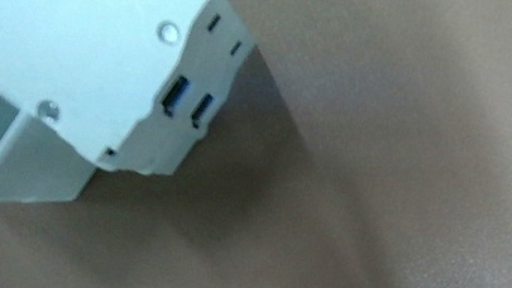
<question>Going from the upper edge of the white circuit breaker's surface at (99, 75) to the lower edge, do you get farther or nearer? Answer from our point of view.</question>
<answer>nearer</answer>
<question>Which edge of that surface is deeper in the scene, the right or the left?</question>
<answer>left</answer>
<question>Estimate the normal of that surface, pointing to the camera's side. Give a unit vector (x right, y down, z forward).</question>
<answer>(-0.18, -0.08, -0.98)</answer>
